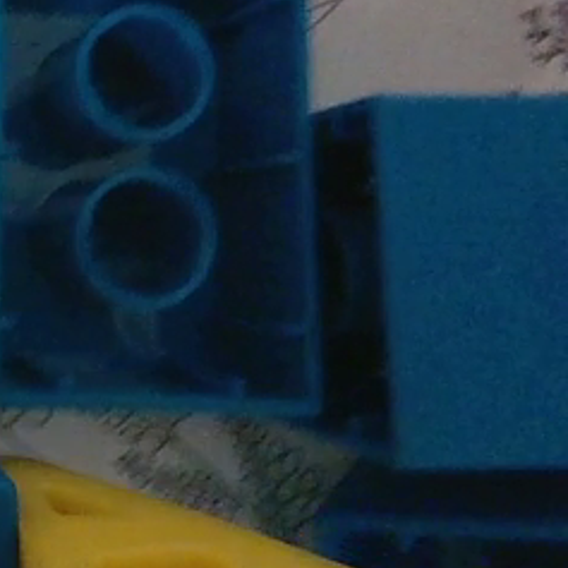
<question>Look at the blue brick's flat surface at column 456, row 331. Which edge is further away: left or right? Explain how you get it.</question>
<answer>Normal (right, down, forward): x=0.45, y=0.00, z=-0.89
Result: Right.</answer>
